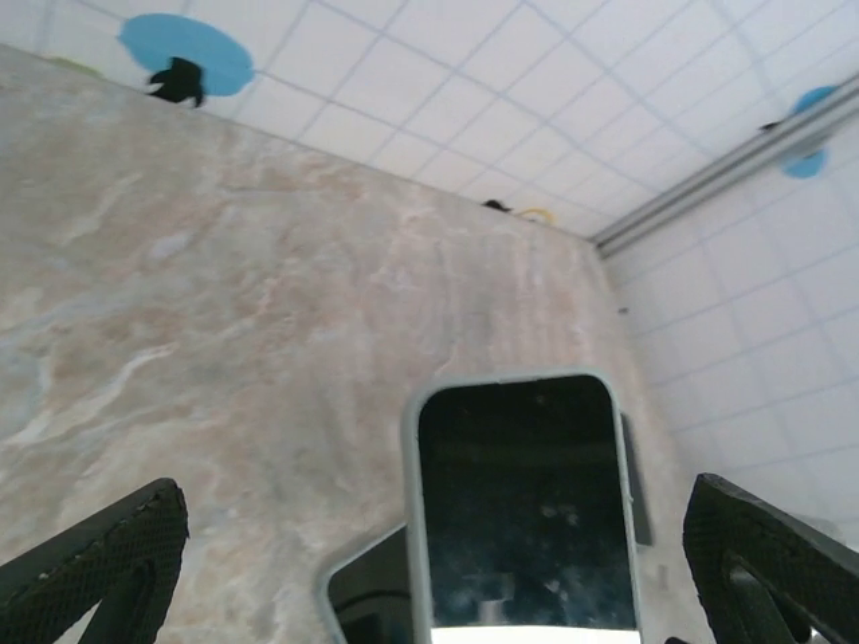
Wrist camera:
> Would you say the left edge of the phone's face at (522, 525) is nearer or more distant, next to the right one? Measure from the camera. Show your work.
Normal (right, down, forward): [0.25, -0.10, -0.96]
Result: nearer
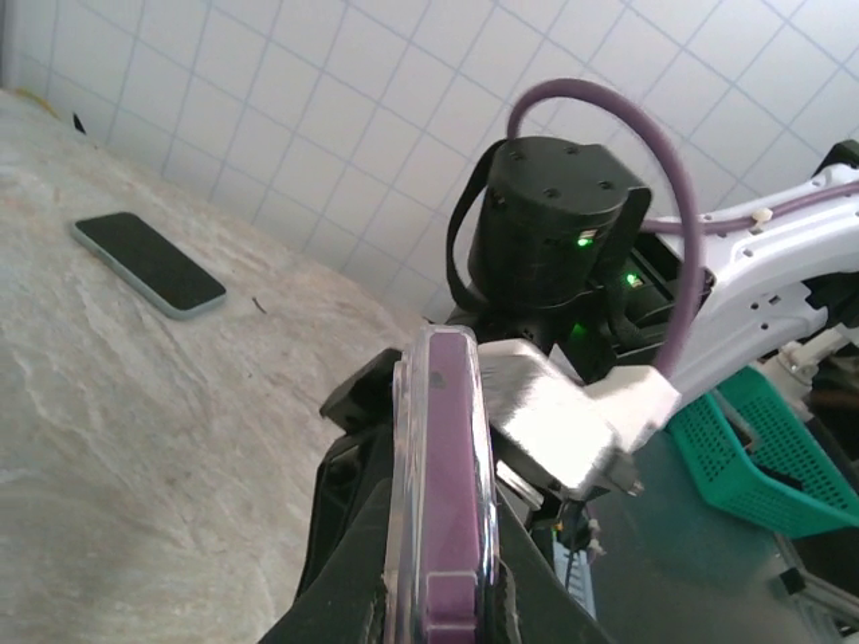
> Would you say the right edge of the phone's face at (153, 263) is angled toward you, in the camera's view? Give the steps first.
Normal (right, down, forward): [0.50, -0.70, -0.51]
Result: no
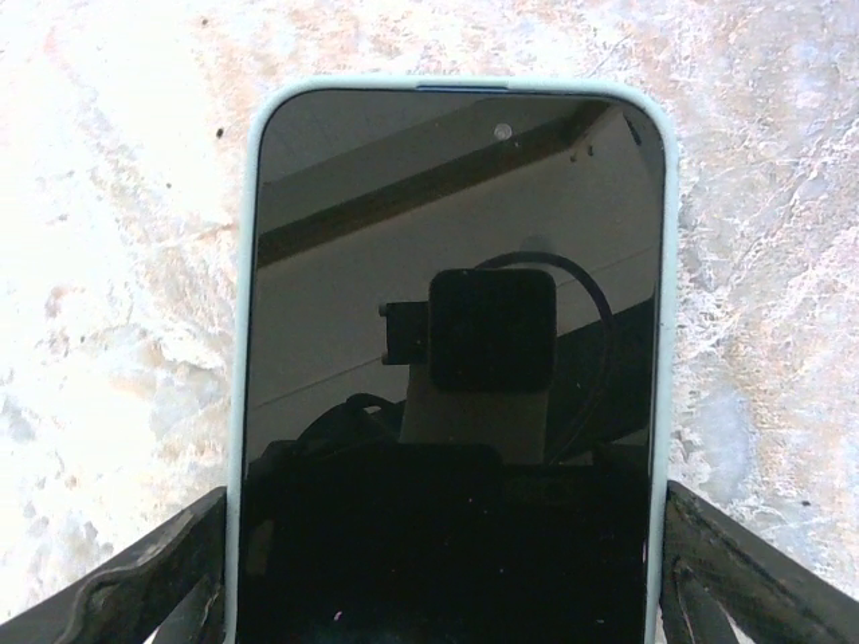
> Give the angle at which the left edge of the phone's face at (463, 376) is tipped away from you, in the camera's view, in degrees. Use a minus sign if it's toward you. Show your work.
Normal (right, down, forward): [-0.07, -0.11, -0.99]
Result: 0
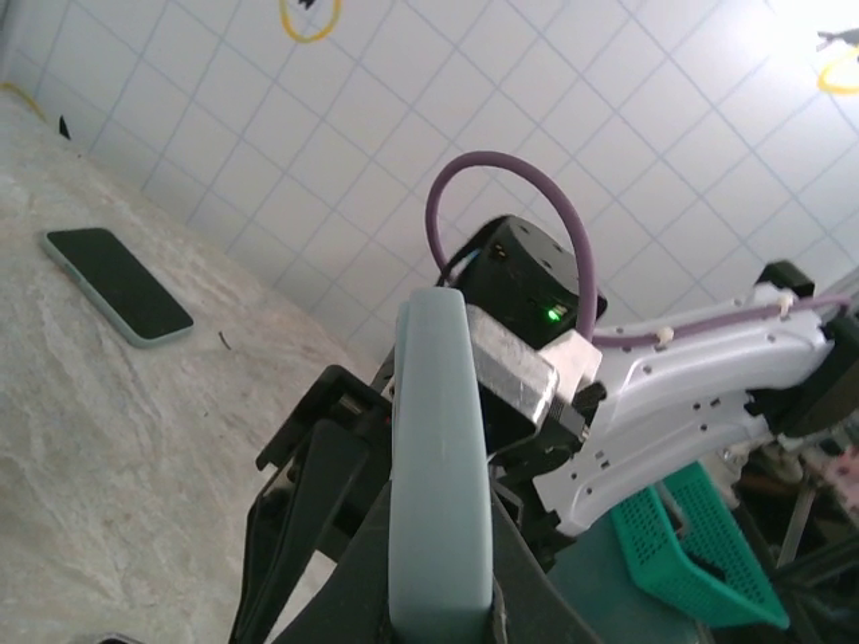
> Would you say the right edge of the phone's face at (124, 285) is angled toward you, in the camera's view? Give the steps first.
Normal (right, down, forward): [0.63, -0.66, -0.41]
Result: no
